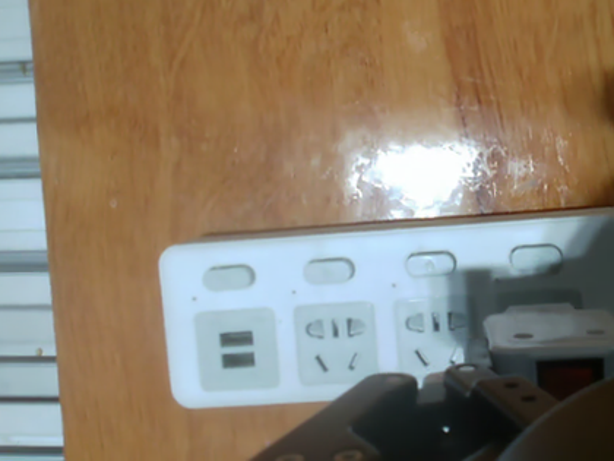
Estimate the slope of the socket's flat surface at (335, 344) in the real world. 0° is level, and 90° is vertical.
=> 2 degrees
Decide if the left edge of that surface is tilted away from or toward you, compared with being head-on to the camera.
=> away
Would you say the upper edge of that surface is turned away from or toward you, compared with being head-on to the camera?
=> toward
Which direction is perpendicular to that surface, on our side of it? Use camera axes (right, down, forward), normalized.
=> (-0.28, 0.13, -0.95)
